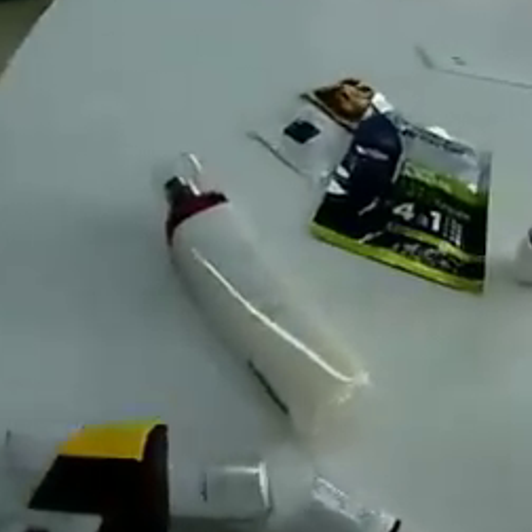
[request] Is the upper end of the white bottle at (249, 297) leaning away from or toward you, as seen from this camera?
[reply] Away.
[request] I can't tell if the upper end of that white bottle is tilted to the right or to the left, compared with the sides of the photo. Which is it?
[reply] Left.
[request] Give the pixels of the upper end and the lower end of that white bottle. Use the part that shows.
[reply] (171, 175) and (339, 412)
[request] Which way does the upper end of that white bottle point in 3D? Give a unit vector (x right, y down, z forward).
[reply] (-0.55, -0.72, 0.42)
